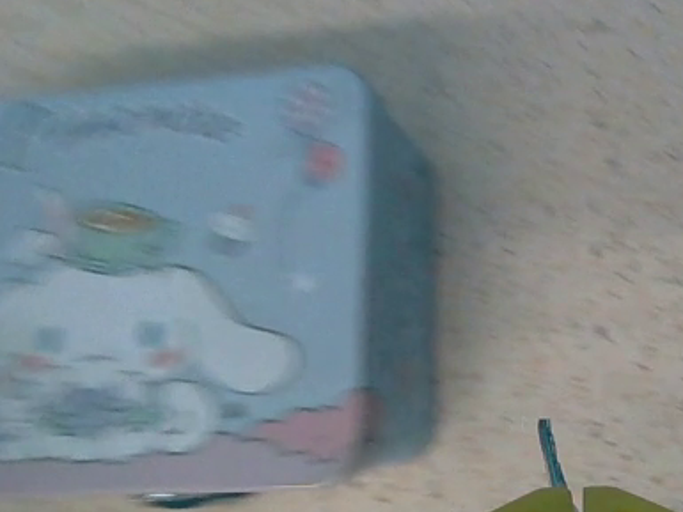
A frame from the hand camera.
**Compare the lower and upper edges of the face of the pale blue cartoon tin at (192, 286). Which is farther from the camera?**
Upper

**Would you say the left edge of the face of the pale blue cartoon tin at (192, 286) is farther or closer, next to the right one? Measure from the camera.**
Farther

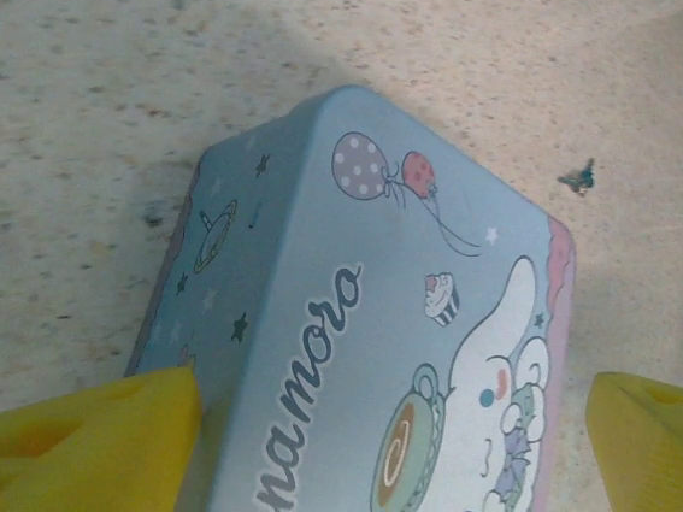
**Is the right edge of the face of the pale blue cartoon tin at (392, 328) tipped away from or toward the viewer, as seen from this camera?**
Away

